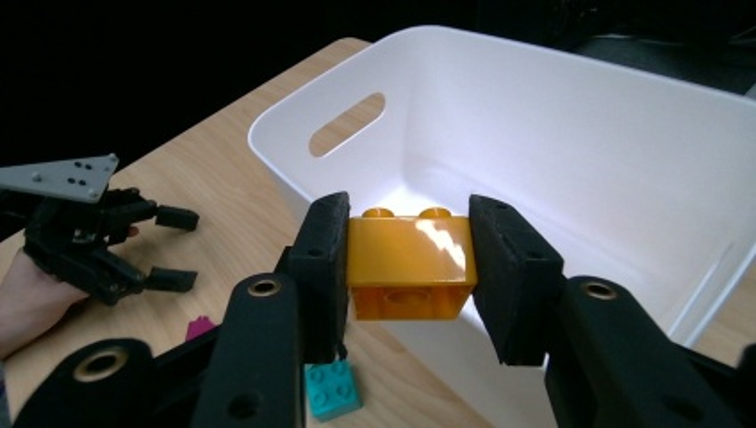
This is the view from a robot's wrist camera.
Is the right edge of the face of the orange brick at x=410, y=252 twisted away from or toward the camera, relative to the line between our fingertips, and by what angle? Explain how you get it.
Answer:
Normal (right, down, forward): x=0.01, y=-0.48, z=-0.88
Line between the fingertips: x=1.00, y=0.01, z=0.01
Result: 0 deg.
